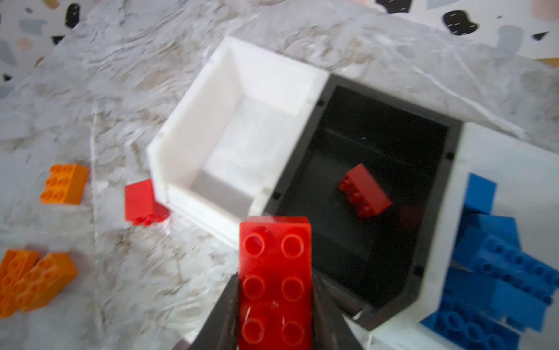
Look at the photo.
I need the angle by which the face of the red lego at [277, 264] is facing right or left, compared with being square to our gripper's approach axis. Left by 5°
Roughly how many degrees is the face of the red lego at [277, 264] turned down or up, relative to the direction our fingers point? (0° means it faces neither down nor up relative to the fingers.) Up by 33°
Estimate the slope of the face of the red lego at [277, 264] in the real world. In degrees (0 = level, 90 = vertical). 11°
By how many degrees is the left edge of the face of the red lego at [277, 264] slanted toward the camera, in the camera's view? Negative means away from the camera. -3
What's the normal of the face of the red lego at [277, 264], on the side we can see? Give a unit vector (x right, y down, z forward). x=-0.04, y=-0.10, z=-0.99
